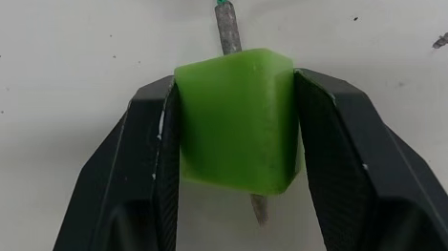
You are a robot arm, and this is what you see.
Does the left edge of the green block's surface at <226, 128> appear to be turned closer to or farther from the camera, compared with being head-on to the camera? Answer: farther from the camera
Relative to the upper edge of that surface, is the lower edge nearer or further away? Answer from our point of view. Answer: further away
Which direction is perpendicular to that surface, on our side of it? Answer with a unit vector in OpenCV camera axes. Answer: [-0.59, 0.12, -0.80]
